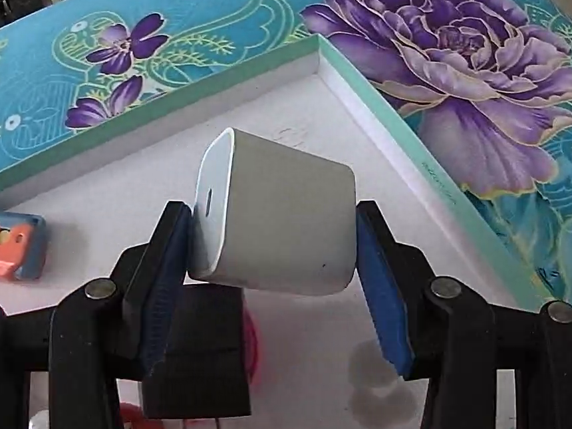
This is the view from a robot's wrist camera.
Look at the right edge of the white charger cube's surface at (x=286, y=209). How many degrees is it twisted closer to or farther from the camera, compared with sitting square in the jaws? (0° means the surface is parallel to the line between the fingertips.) 25 degrees farther from the camera.
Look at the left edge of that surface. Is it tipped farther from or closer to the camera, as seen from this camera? Closer to the camera.
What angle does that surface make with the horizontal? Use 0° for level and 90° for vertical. 33 degrees.
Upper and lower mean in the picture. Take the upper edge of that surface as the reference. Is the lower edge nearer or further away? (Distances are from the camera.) Nearer.
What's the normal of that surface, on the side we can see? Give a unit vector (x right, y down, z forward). [0.46, -0.25, -0.85]
